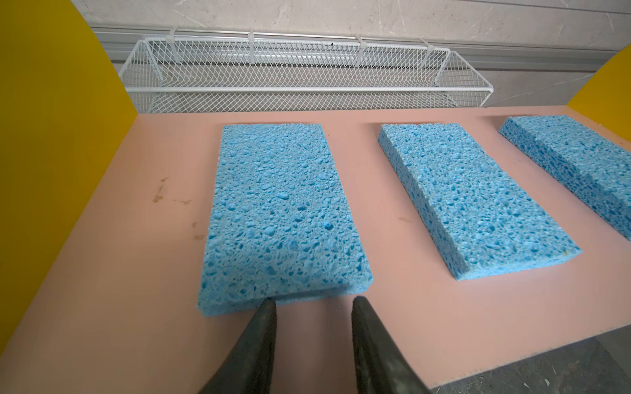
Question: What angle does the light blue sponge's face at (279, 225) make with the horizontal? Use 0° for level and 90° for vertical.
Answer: 0 deg.

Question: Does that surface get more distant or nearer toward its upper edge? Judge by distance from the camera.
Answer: More distant.

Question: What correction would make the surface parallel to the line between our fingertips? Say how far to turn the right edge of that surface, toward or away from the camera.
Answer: Turn it 5 deg toward the camera.

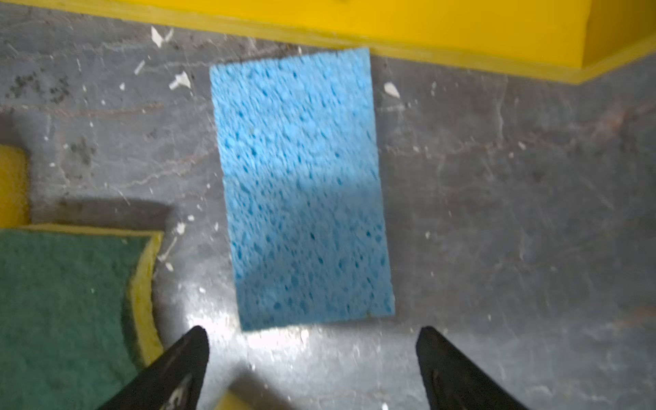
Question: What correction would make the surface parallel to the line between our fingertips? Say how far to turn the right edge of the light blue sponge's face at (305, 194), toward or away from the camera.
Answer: Turn it 1 deg away from the camera.

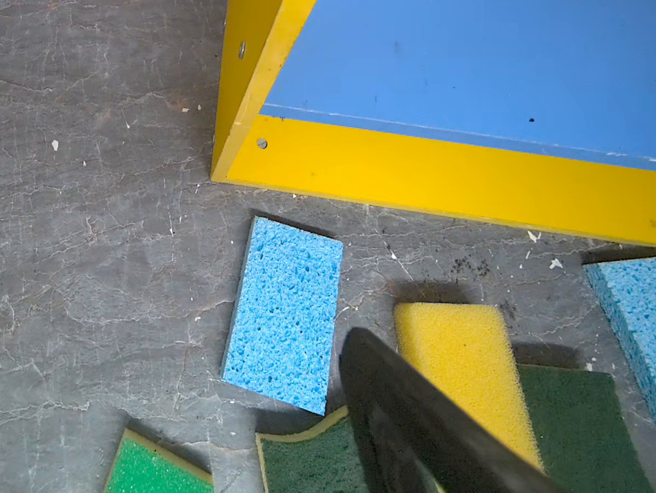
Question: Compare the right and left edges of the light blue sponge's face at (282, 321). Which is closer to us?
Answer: The left edge.

